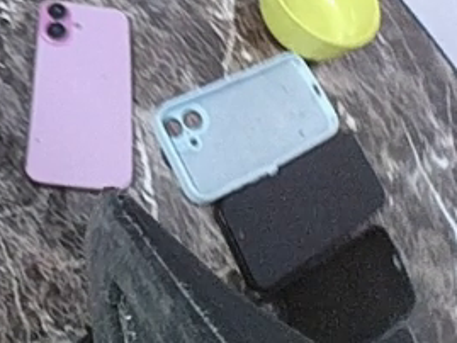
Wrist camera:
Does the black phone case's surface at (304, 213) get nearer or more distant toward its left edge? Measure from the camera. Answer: nearer
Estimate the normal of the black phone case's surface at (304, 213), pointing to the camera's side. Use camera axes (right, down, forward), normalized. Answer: x=0.47, y=-0.36, z=-0.81
